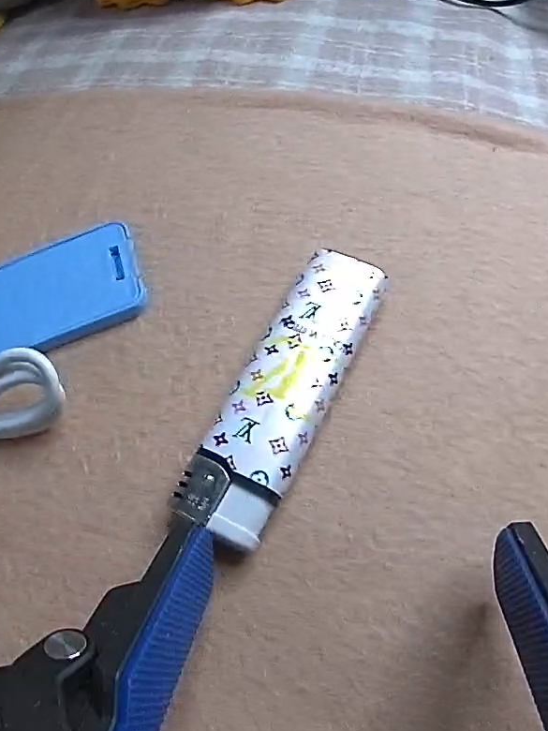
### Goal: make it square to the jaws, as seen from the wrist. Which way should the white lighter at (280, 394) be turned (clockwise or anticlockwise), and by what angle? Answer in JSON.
{"turn": "anticlockwise", "degrees": 31}

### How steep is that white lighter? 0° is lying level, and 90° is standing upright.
0°

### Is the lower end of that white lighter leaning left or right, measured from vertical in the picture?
left

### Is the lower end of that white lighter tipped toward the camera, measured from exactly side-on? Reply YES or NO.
YES

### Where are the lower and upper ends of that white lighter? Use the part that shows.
(206, 533) and (357, 256)

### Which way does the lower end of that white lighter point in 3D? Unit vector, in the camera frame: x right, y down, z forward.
(-0.46, 0.80, -0.38)

